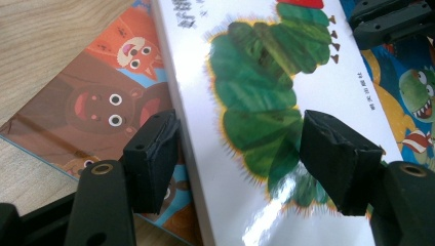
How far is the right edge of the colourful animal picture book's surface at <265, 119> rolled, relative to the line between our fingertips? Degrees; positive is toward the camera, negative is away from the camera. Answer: -20
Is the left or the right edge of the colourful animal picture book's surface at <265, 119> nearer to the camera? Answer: The left edge
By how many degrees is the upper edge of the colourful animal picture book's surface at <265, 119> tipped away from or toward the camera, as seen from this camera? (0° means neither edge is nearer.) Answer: Away from the camera by 17°
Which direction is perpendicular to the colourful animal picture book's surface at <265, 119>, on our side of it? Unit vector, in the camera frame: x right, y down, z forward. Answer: (0.34, -0.23, -0.91)
